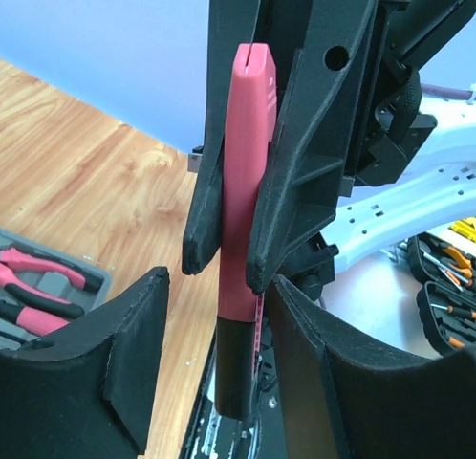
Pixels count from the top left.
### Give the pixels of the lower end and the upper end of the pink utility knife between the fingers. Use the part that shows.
(229, 417) and (249, 43)

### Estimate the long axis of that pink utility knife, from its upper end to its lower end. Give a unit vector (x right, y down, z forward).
(-0.04, 0.89, 0.46)

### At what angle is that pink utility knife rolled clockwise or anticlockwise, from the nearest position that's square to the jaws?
0 degrees

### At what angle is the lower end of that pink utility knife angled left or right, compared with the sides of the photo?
3 degrees left

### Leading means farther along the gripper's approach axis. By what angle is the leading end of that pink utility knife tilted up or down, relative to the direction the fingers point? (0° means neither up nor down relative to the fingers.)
68 degrees up

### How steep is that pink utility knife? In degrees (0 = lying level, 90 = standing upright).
61 degrees

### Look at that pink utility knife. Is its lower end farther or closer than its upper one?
farther

